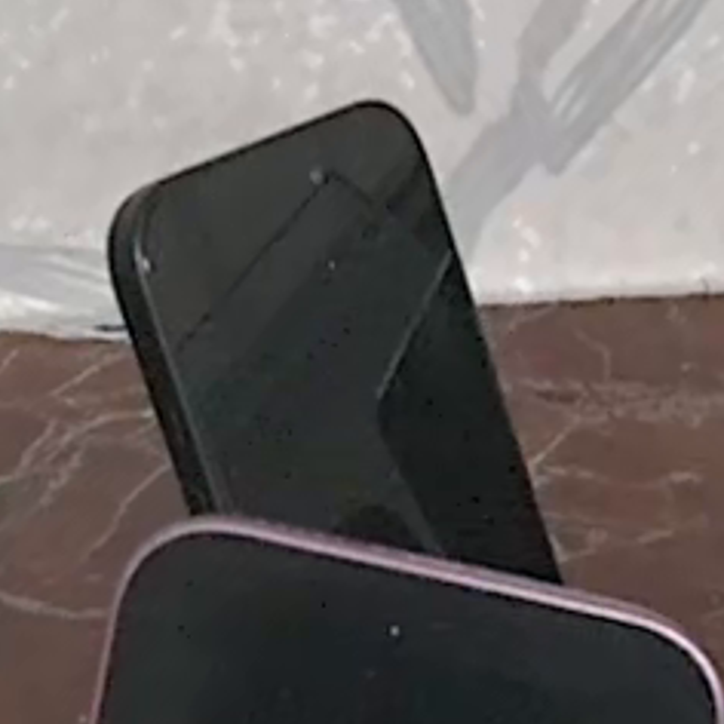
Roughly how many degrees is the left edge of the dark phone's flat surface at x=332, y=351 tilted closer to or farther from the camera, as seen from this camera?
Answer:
45 degrees closer to the camera
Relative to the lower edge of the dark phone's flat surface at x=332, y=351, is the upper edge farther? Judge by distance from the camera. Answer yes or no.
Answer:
yes
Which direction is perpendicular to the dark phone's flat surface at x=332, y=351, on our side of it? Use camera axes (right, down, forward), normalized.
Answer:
[0.72, -0.13, -0.69]
